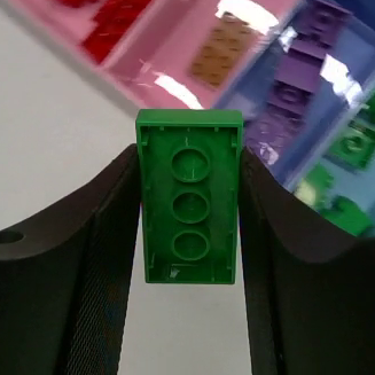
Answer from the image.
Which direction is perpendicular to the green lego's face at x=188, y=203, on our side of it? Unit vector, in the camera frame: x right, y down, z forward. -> x=-0.03, y=0.51, z=-0.86
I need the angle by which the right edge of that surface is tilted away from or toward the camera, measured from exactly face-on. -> 2° toward the camera
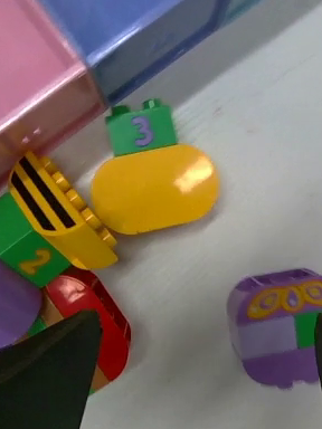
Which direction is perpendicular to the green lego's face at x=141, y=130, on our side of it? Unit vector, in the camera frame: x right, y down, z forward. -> x=0.02, y=0.01, z=-1.00
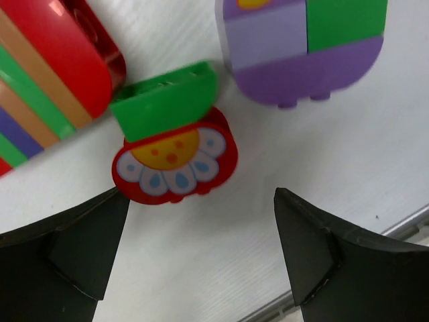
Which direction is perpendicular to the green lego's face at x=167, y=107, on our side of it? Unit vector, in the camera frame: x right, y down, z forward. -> x=0.07, y=0.49, z=-0.87
